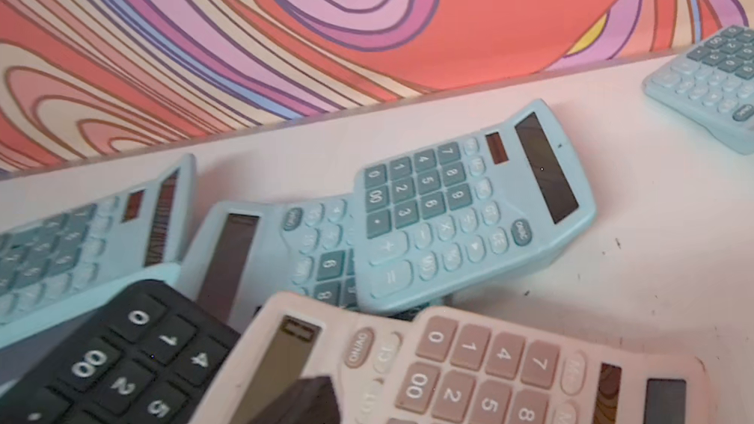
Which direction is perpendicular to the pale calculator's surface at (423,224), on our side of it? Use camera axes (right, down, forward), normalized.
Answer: x=-0.33, y=-0.67, z=-0.66
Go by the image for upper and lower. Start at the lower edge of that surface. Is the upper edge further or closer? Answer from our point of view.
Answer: Further
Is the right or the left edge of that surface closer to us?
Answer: The right edge
